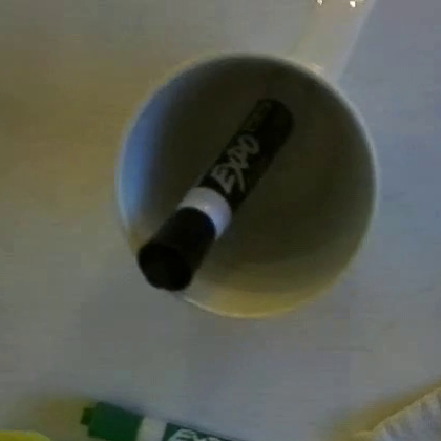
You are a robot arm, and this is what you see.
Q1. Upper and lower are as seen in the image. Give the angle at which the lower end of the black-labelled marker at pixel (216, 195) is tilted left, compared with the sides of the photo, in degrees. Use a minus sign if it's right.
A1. 36

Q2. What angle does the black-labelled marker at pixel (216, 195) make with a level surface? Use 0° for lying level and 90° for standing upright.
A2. 63 degrees

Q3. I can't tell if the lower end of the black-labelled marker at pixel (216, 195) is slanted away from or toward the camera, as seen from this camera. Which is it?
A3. toward the camera

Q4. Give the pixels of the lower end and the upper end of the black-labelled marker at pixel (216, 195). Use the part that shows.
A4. (151, 284) and (283, 104)

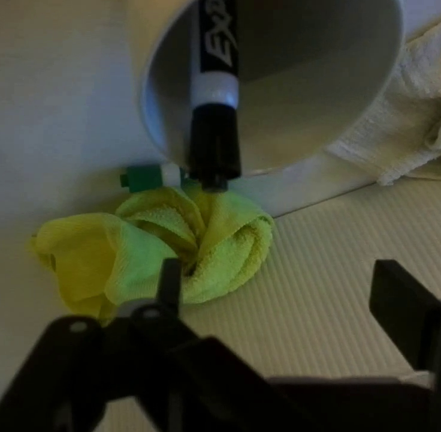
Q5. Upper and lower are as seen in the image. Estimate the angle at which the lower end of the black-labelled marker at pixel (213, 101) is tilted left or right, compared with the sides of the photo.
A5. 1 degree left

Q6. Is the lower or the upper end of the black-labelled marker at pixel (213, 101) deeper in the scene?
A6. the upper end

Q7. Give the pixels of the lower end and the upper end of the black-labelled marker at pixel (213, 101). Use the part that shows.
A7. (213, 191) and (214, 0)

